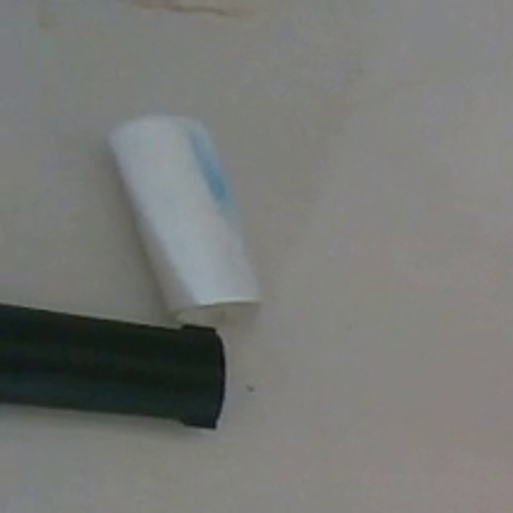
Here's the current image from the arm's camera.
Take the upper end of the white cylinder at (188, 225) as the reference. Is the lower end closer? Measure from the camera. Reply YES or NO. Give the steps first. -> Ends: lower (219, 324); upper (153, 117)
Axis, upper to lower (right, down, forward): (0.21, 0.94, -0.25)
Result: YES
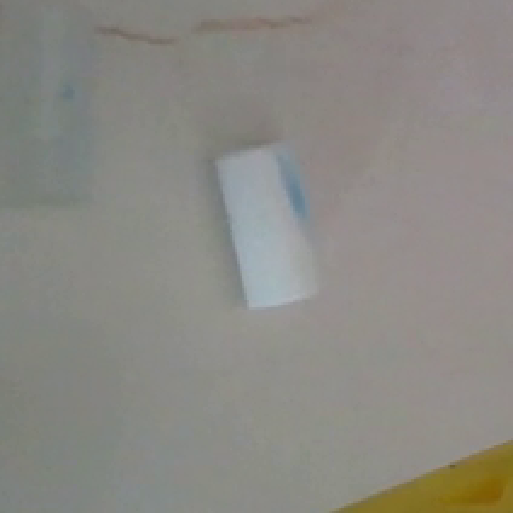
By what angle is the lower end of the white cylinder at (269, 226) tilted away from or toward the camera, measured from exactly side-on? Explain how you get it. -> Ends: lower (288, 304); upper (250, 149)
Axis, upper to lower (right, down, forward): (0.25, 0.97, 0.08)
Result: 3 deg away from the camera
